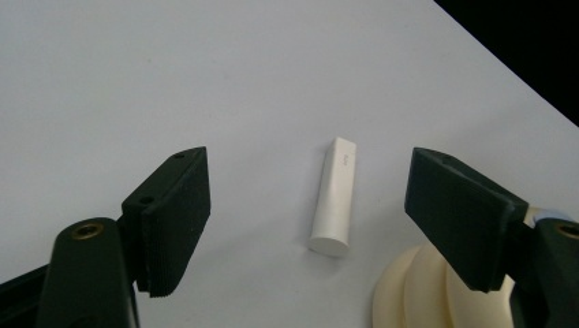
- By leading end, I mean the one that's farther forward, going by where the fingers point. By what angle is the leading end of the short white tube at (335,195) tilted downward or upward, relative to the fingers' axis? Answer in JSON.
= {"direction": "up", "degrees": 33}
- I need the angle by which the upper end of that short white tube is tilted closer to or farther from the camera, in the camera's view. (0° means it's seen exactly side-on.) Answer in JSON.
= {"direction": "farther", "degrees": 36}
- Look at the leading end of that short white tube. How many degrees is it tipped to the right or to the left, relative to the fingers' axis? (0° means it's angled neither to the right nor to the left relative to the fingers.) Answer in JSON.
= {"direction": "right", "degrees": 15}
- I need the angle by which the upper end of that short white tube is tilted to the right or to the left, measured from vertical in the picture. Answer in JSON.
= {"direction": "right", "degrees": 8}
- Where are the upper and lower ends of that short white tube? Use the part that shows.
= (343,138) and (326,254)
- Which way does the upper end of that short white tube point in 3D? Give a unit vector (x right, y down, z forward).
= [0.21, -0.75, 0.62]
